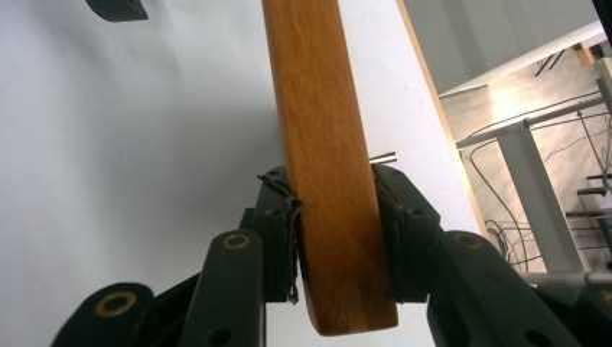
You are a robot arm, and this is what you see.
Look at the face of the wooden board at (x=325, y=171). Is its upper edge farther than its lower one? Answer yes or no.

yes

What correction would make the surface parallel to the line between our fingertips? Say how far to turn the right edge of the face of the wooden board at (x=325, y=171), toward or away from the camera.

turn it toward the camera by 3°

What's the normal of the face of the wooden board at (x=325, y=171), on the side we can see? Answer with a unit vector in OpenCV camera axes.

x=0.07, y=-0.19, z=-0.98

